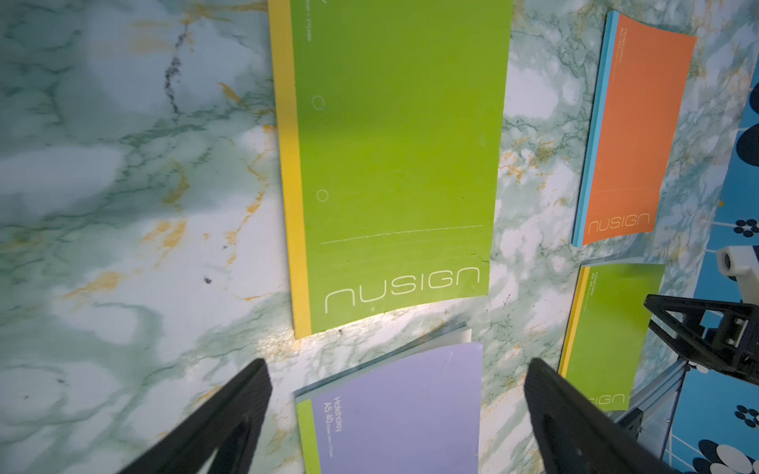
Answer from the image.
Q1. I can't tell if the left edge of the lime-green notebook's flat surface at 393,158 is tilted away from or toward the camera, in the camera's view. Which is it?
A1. Toward the camera.

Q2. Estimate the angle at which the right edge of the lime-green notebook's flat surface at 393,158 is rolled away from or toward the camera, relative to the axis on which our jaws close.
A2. Away from the camera by 25 deg.

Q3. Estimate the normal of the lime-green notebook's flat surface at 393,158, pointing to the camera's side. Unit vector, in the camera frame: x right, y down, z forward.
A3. x=0.39, y=0.26, z=-0.89

